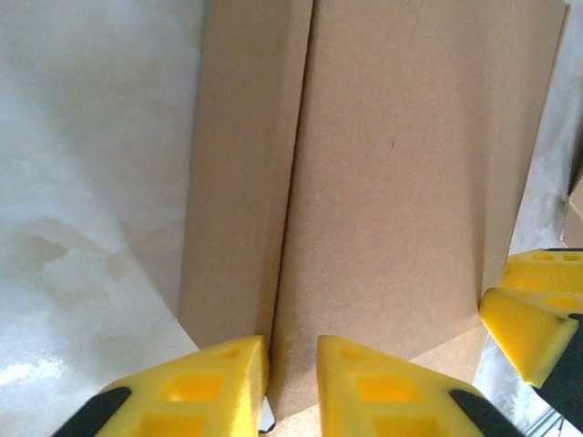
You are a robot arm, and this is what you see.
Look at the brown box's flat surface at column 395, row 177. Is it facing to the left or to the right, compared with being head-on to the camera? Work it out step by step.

Normal (right, down, forward): (0.62, 0.20, -0.76)
Result: right

